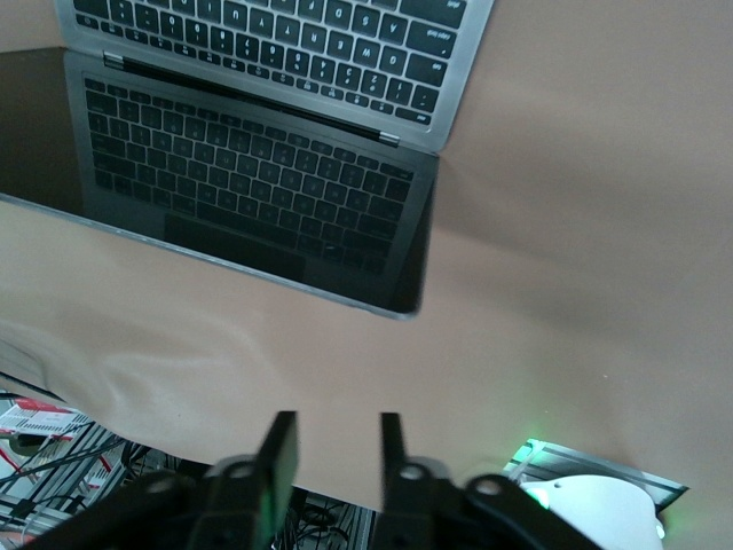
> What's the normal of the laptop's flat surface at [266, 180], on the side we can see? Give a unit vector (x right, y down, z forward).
(0.21, -0.76, -0.61)
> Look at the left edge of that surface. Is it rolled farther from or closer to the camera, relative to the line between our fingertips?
closer
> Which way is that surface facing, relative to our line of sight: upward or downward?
up
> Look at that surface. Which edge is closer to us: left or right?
left
